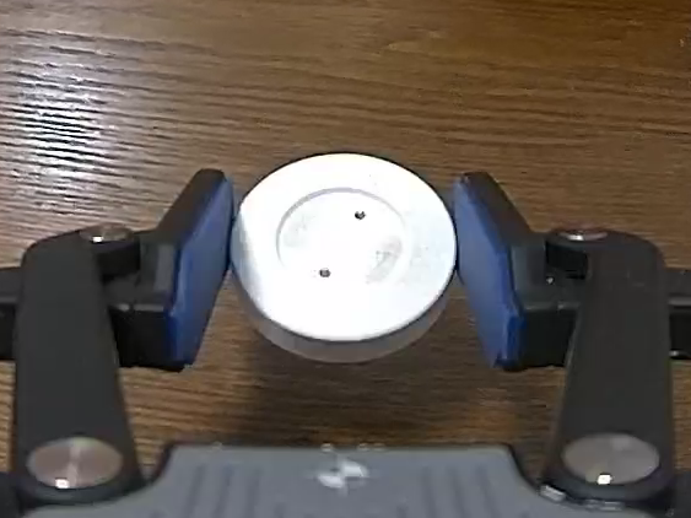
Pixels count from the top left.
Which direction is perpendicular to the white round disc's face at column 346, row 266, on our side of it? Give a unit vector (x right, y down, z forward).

(0.00, -0.50, -0.87)

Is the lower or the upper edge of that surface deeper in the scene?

upper

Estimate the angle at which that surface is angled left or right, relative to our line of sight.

0°

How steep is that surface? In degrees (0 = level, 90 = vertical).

11°

